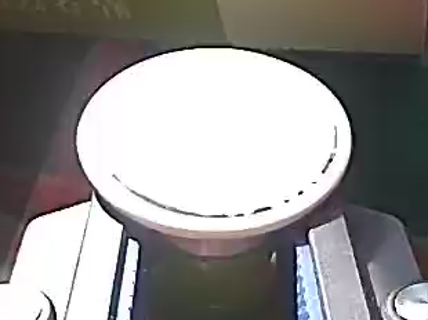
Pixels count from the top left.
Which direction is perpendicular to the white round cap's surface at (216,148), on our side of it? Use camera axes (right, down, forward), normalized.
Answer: x=-0.07, y=-0.65, z=-0.76
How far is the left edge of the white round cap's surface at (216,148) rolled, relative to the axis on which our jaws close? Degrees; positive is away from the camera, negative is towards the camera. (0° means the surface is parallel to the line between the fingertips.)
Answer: 5
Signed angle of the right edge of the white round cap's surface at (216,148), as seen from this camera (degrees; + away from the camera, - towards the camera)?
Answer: -6
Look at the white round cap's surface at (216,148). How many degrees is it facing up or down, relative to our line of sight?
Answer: up by 41°
